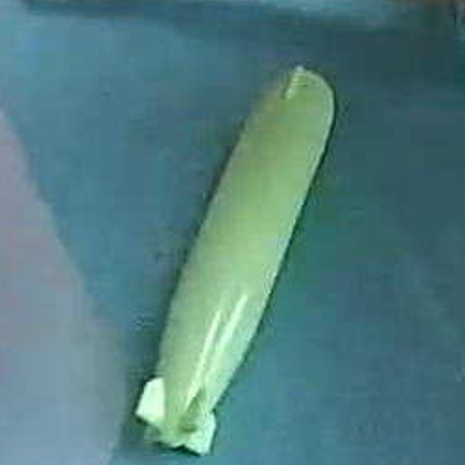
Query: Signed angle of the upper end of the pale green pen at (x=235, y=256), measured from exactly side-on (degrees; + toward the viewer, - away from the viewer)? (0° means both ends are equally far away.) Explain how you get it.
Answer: Ends: upper (x=310, y=71); lower (x=167, y=445)
Axis, lower to upper (right, down, forward): x=0.30, y=-0.79, z=0.54
Result: -32
